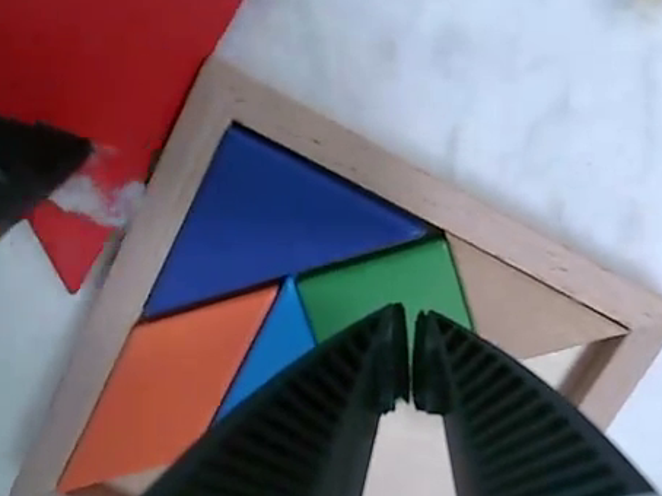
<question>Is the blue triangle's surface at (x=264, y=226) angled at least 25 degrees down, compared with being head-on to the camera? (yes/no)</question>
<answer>no</answer>
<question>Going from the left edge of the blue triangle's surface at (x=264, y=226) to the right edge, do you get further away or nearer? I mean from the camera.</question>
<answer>nearer</answer>
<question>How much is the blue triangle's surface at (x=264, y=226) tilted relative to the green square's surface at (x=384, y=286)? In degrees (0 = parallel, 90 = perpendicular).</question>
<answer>1 degree</answer>
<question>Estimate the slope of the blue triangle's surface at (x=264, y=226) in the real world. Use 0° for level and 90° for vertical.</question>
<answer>3 degrees</answer>
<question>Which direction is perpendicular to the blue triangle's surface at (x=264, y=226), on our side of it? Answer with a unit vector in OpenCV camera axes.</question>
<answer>(-0.13, 0.29, -0.95)</answer>
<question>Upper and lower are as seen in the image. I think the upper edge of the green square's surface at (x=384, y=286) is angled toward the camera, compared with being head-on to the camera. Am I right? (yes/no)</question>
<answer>yes</answer>
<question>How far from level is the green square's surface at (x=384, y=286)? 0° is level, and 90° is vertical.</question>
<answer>2 degrees</answer>
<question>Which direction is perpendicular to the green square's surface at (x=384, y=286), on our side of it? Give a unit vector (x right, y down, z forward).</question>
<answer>(-0.13, 0.27, -0.95)</answer>
